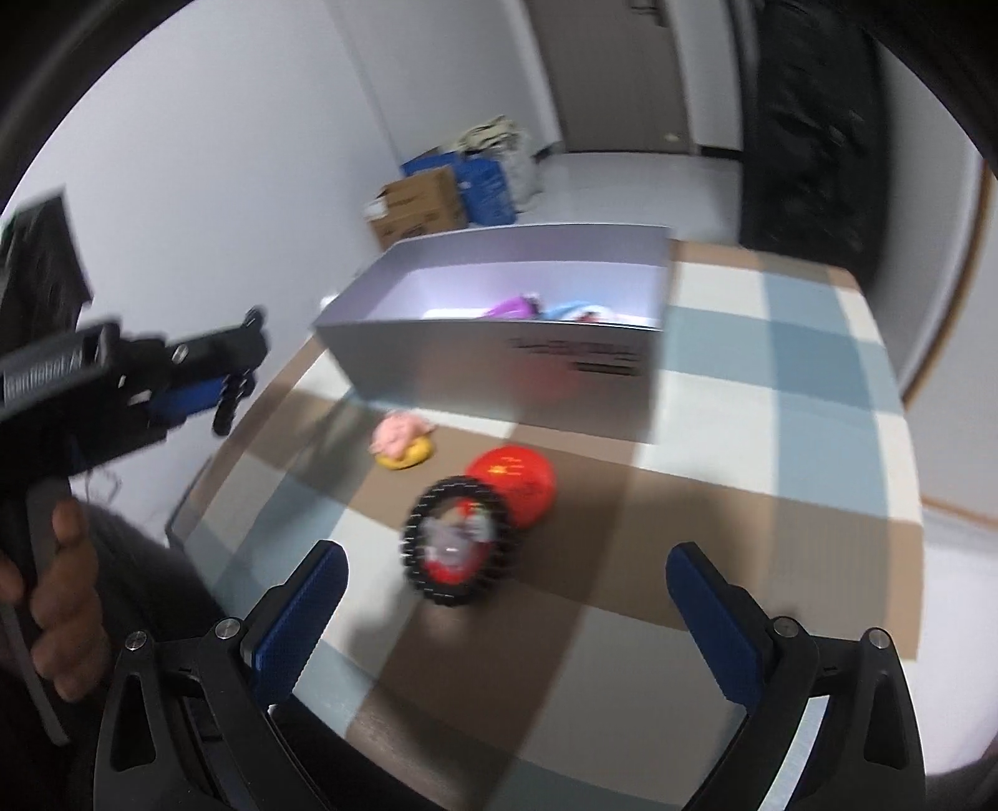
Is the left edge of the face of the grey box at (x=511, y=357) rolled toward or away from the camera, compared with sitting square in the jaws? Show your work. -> Normal (right, down, forward): (-0.38, 0.73, -0.56)
Line between the fingertips: (1.00, 0.00, -0.03)
Result: away
